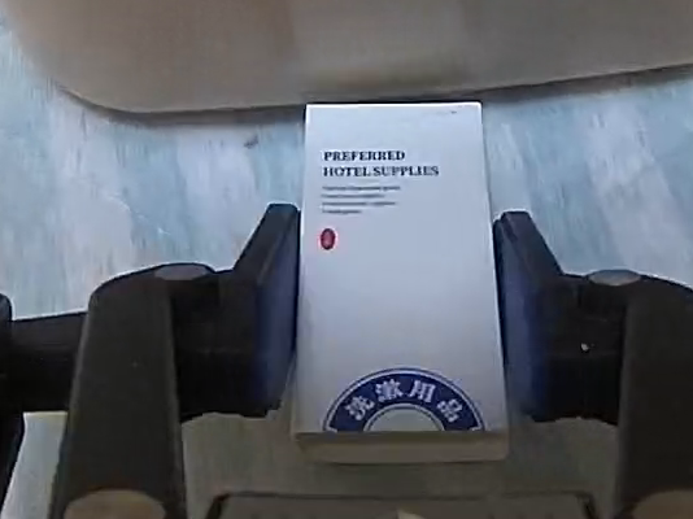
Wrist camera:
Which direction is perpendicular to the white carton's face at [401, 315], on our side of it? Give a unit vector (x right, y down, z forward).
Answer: x=-0.06, y=-0.47, z=-0.88
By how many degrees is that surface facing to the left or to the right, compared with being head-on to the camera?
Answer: Left by 1 degree
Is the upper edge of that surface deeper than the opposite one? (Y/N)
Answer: Y
